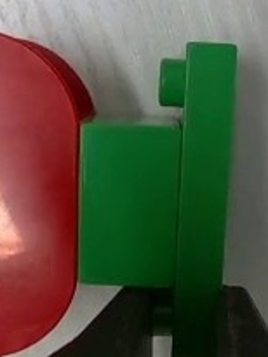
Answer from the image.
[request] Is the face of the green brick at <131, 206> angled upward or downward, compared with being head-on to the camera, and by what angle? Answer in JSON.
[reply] {"direction": "down", "degrees": 10}
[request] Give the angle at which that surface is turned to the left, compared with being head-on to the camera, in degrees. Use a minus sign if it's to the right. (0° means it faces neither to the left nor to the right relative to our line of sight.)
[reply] -2
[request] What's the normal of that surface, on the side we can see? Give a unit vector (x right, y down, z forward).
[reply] x=0.03, y=0.13, z=-0.99
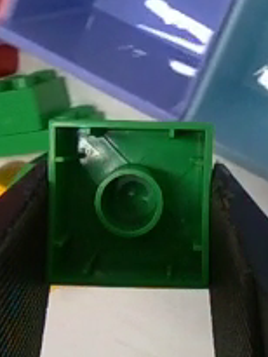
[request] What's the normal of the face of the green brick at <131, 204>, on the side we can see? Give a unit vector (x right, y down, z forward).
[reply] x=-0.11, y=0.05, z=-0.99
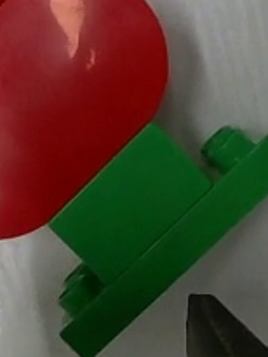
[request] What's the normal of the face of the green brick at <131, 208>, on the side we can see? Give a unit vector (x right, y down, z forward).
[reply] x=0.04, y=0.12, z=-0.99
